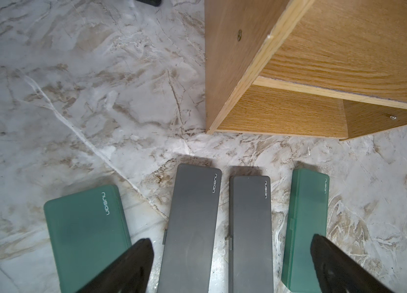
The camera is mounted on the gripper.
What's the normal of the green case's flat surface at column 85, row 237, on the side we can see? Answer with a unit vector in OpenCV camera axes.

x=0.15, y=-0.17, z=-0.98

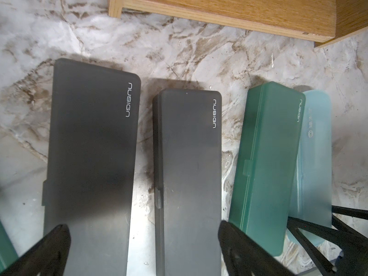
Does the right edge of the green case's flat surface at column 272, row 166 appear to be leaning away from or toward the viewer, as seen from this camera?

away

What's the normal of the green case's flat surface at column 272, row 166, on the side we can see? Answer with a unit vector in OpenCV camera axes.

x=0.51, y=0.02, z=-0.86

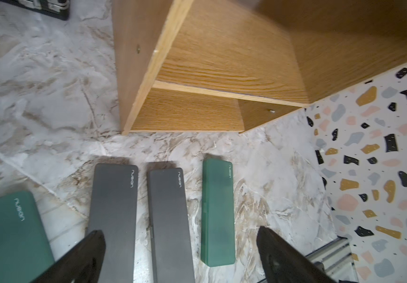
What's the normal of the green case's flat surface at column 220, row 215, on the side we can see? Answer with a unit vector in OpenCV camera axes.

x=0.54, y=-0.25, z=-0.80

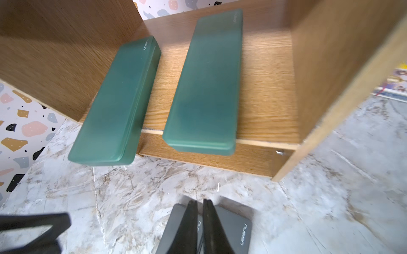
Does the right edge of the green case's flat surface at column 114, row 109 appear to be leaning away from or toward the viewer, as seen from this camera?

toward

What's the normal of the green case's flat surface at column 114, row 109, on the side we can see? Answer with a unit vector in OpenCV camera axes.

x=-0.23, y=-0.46, z=-0.86

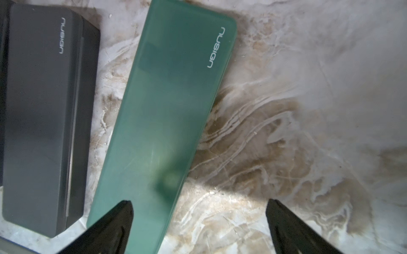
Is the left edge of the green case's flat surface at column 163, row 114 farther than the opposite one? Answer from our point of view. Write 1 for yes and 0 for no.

1

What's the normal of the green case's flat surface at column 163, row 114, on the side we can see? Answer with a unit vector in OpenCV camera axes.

x=-0.14, y=0.07, z=-0.99

